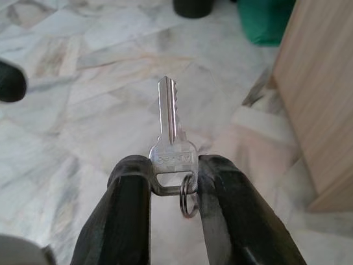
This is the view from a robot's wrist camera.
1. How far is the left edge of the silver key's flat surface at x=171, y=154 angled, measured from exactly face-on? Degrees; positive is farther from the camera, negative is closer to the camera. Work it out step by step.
Normal (right, down, forward): x=0.21, y=-0.55, z=-0.81
Result: -13
